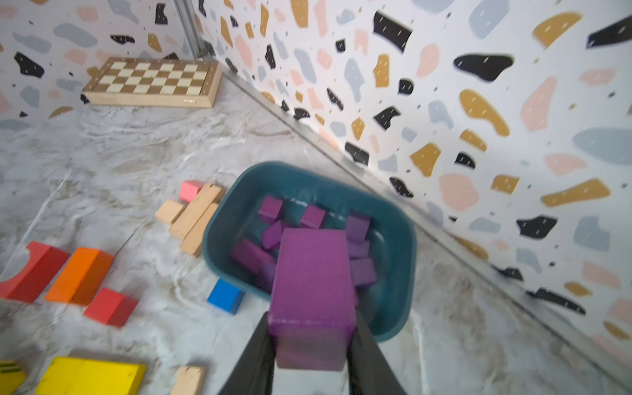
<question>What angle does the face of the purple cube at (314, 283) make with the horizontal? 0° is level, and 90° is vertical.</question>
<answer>17°</answer>
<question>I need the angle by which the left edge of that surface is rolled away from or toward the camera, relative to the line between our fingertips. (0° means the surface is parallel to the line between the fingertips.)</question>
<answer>2° toward the camera</answer>
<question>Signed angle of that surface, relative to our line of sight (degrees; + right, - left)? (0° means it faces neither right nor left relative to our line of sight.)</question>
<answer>3</answer>
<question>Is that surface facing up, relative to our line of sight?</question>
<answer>yep</answer>
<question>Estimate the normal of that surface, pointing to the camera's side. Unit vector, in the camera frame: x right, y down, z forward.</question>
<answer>x=0.04, y=-0.76, z=-0.64</answer>
